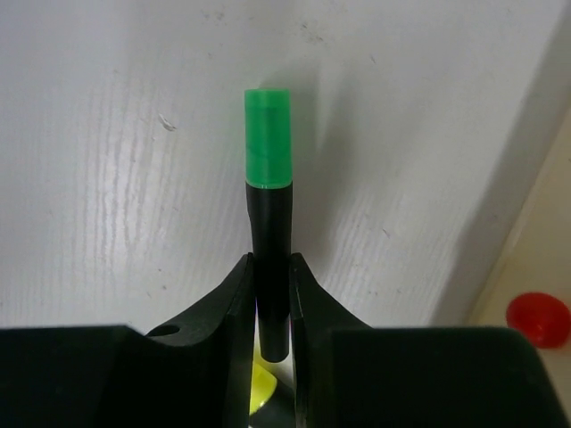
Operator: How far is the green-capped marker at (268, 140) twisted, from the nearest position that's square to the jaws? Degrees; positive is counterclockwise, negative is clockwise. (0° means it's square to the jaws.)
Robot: 1
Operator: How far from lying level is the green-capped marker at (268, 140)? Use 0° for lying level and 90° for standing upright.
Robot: 3°.
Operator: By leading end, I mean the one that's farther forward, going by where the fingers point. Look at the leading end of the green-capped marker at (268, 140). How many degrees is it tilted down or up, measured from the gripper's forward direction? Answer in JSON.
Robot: {"direction": "up", "degrees": 55}
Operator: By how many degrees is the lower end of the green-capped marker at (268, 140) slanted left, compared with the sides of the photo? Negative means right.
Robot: -3
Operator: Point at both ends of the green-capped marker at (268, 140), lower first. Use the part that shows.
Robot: (270, 188) and (265, 89)
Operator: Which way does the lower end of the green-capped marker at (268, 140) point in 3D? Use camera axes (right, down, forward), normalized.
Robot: x=0.03, y=0.97, z=0.25
